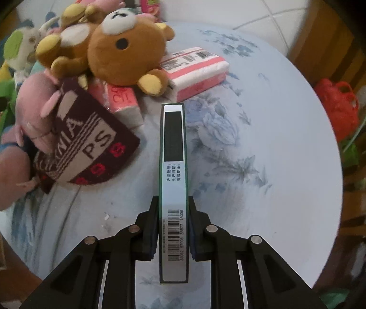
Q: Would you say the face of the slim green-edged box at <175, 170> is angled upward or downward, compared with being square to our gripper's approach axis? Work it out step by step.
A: Normal (right, down, forward): (0.04, -0.38, -0.93)
Fingers: (-0.07, -0.20, 0.98)
Result: Upward
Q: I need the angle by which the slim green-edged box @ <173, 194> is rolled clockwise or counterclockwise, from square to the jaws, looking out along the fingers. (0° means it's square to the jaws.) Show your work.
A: Ends: upper <172, 103>; lower <174, 283>
Axis, lower to upper (right, down, forward): (-0.04, -0.92, 0.38)
Fingers: (-0.07, -0.20, 0.98)
Result: Counterclockwise by 1 degree
